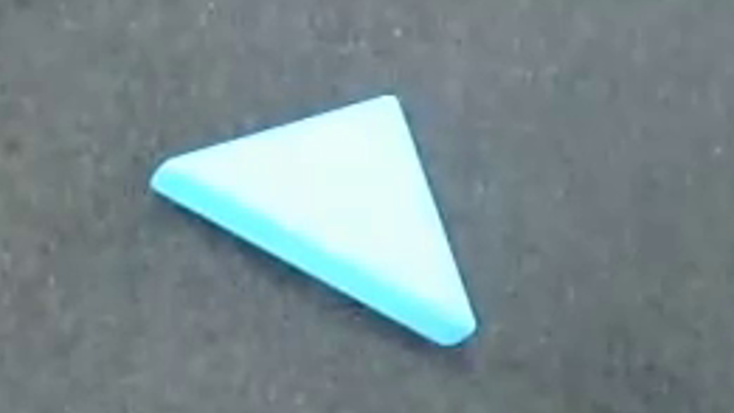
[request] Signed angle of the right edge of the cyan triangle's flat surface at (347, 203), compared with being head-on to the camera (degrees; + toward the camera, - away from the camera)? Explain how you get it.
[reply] Normal (right, down, forward): x=0.35, y=-0.23, z=-0.91
Result: -21
